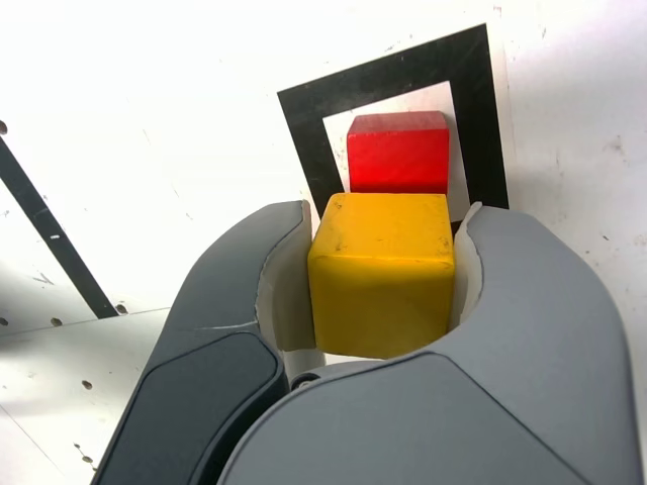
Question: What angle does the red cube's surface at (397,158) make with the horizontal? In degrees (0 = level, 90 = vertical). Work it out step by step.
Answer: Normal (right, down, forward): [-0.19, 0.37, -0.91]
Up: [-0.17, 0.46, -0.87]
Result: 6°.

